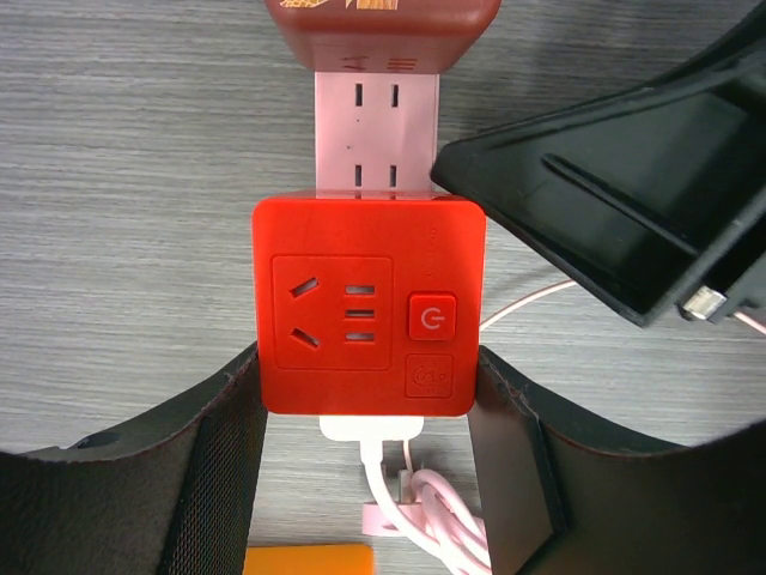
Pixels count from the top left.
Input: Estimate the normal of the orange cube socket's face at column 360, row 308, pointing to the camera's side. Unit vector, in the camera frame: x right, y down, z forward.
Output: (-0.01, 0.27, -0.96)
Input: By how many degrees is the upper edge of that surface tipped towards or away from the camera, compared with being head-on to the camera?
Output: 18° towards
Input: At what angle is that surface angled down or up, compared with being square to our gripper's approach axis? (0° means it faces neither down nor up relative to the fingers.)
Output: 34° up
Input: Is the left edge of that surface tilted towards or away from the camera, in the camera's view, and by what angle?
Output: 3° away
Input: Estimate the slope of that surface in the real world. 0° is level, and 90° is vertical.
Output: 8°
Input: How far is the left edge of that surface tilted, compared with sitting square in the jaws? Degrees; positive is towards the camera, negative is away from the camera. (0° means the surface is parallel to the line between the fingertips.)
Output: -1
